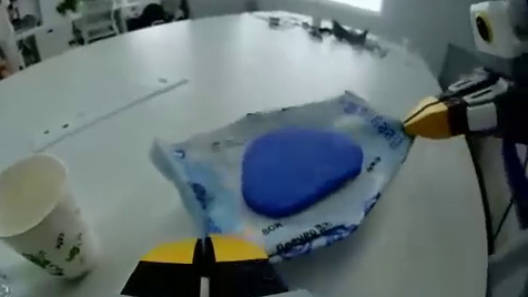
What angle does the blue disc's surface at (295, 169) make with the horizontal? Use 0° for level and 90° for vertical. 8 deg
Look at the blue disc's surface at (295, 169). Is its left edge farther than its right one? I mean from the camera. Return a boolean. false
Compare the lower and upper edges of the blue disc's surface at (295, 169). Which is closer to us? lower
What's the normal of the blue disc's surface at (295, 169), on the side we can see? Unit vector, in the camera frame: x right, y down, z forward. [0.08, -0.69, -0.72]
